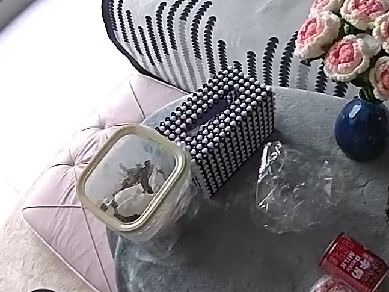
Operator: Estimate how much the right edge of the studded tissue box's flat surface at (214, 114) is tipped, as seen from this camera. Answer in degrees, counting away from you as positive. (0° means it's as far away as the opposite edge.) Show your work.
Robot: Normal (right, down, forward): x=-0.23, y=-0.56, z=-0.79
Result: -13
